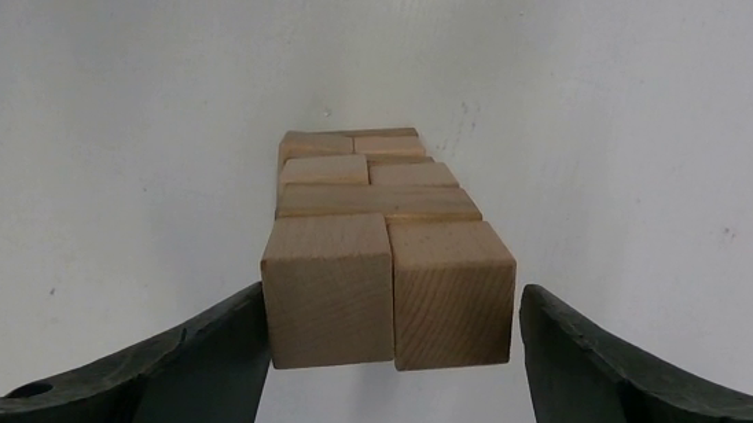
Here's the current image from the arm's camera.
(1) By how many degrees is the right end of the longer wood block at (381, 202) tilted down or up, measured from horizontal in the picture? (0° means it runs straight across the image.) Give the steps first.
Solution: Ends: right (482, 205); left (278, 199)
Result: Down by 2°.
